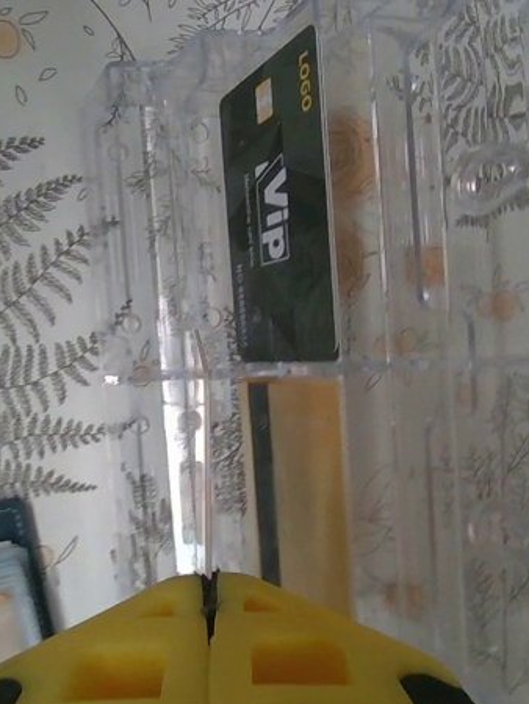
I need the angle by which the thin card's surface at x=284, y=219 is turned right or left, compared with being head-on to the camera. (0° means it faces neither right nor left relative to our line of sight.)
Left by 56°
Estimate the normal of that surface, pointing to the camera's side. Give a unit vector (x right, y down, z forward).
(-0.85, 0.07, -0.53)
